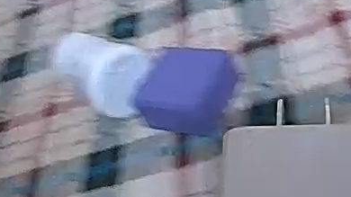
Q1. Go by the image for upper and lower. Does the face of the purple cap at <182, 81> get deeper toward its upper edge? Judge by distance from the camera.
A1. Yes

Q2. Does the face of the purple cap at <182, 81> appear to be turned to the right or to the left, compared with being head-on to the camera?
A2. Left

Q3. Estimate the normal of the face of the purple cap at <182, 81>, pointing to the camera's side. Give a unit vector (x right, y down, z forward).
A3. (-0.38, -0.66, -0.65)

